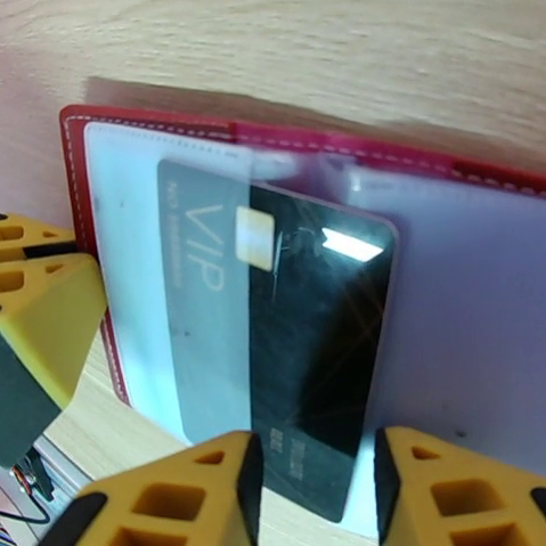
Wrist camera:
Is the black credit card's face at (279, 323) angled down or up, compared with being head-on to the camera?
down
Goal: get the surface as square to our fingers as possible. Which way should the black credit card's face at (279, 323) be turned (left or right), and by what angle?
turn it 29 deg right
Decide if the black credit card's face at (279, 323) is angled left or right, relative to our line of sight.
left
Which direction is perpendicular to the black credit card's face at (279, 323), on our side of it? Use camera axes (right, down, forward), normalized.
(-0.55, 0.37, -0.75)
